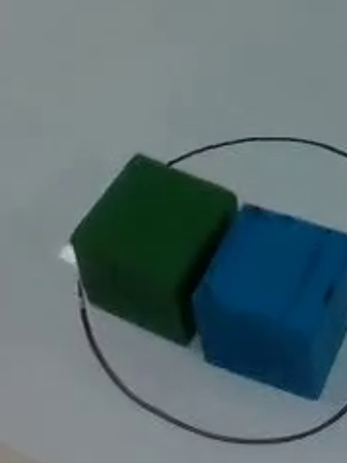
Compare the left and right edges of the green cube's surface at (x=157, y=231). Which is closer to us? right
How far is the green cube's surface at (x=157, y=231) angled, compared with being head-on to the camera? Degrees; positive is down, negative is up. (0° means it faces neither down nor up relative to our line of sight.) -35
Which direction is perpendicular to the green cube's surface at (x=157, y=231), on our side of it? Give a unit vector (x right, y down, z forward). x=-0.12, y=-0.57, z=-0.81
